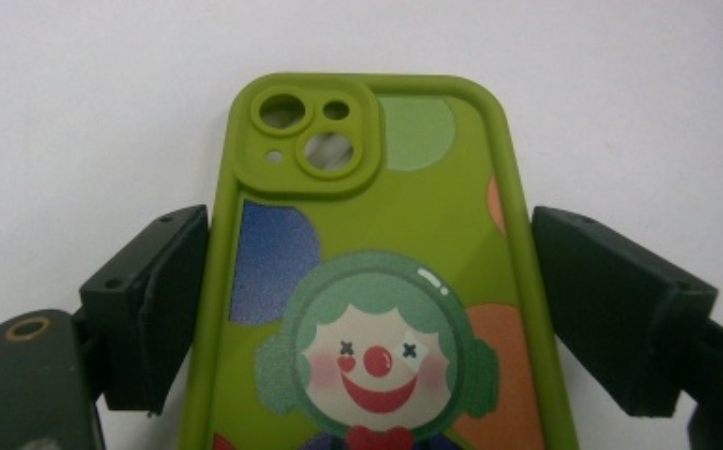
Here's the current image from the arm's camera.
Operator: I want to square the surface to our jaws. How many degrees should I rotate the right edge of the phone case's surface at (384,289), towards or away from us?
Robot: 0°.
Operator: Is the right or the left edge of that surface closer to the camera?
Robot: The left edge.
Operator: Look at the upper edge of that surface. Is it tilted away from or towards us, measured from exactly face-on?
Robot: Away from us.
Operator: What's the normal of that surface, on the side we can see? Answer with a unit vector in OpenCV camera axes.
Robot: x=0.08, y=-0.43, z=-0.90
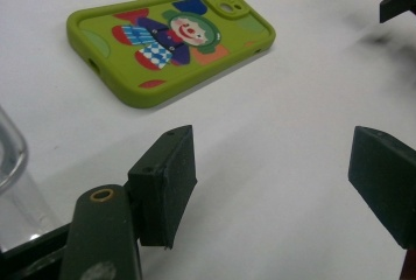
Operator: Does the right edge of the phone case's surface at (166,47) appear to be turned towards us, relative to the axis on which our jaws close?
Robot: No.
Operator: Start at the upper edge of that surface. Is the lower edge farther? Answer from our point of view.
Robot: No.
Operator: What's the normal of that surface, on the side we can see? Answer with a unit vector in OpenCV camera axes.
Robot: x=0.25, y=-0.49, z=-0.84
